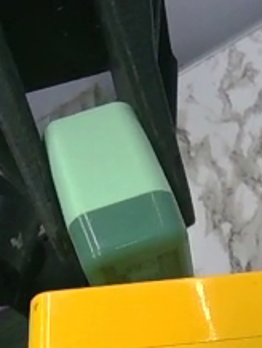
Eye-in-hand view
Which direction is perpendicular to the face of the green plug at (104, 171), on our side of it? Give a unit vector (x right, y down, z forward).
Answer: (-0.16, -0.65, -0.74)
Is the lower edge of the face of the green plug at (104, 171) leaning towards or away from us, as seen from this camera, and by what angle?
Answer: Towards us by 42 degrees.
